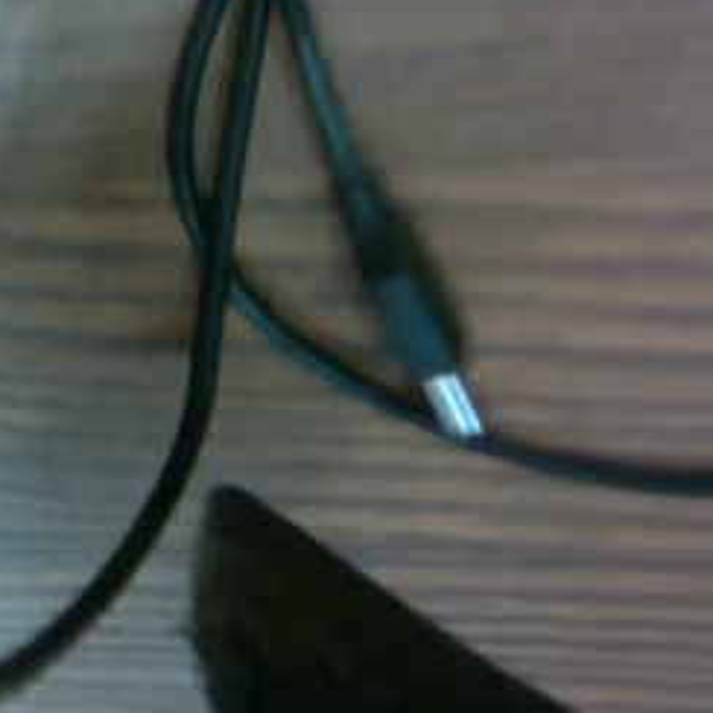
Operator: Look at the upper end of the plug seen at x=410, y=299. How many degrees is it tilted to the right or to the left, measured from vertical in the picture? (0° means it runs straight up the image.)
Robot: to the left by 23°
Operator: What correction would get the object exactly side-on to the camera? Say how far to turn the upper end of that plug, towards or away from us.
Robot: turn it away from us by 20°
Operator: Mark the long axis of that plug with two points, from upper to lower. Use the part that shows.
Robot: x=354, y=169 and x=470, y=440
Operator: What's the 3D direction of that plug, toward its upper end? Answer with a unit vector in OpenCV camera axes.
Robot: (-0.32, -0.87, -0.37)
